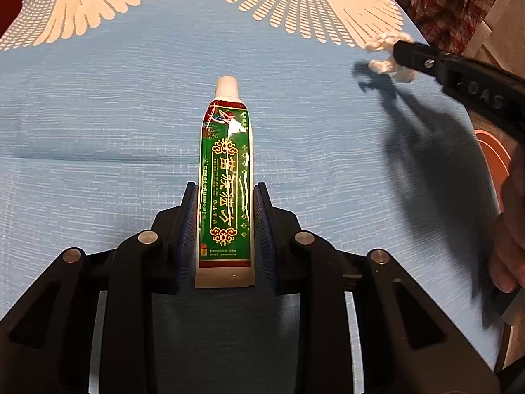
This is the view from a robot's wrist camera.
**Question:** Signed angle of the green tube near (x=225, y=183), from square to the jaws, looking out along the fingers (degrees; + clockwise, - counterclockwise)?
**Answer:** 2

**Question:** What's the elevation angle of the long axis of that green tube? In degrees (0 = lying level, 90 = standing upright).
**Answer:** 3 degrees.

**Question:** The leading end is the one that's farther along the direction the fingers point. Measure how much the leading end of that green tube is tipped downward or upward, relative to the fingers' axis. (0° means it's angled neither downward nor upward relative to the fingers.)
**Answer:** 47 degrees up.

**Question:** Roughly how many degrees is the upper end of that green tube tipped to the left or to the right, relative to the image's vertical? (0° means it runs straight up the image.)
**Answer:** 2 degrees right.

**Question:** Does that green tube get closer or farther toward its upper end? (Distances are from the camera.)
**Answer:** Farther.

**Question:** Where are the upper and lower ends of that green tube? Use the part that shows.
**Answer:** (x=228, y=77) and (x=221, y=289)

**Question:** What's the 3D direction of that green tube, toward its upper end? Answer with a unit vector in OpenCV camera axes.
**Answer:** (-0.02, -0.98, 0.21)

